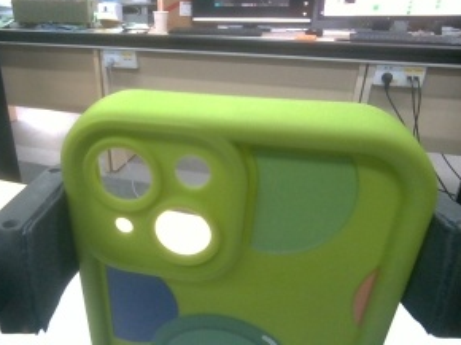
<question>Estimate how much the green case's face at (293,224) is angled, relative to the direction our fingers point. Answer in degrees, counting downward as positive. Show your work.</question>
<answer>Normal (right, down, forward): (-0.04, 0.38, -0.92)
Fingers: (-0.12, -0.34, 0.93)
Result: 3</answer>
